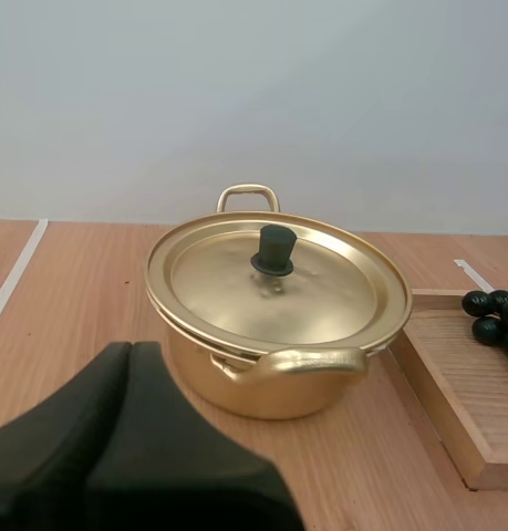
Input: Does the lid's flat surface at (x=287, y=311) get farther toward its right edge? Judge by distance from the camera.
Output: Yes.
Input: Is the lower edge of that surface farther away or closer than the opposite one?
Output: Closer.
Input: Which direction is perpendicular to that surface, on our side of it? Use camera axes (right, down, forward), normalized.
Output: (0.11, -0.85, -0.52)
